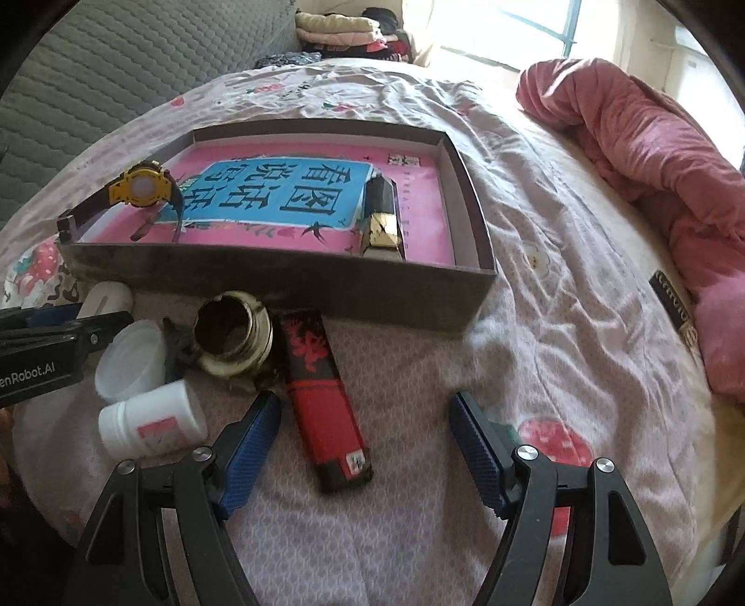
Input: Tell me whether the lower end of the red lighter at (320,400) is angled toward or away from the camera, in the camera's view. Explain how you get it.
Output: Ends: lower (349,489); upper (296,310)
Axis, upper to lower (right, down, forward): (0.33, 0.82, -0.47)
Result: Toward.
